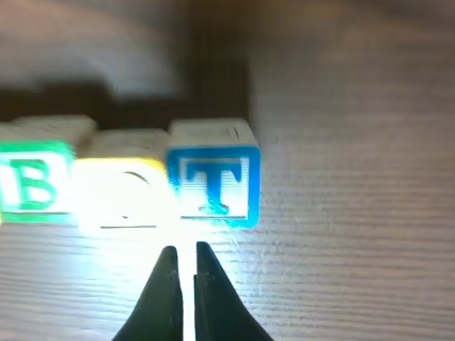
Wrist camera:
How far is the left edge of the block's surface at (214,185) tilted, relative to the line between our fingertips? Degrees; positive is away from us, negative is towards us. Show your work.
Normal (right, down, forward): x=0.09, y=0.37, z=-0.92
Line between the fingertips: x=0.99, y=0.00, z=0.14
Result: 2
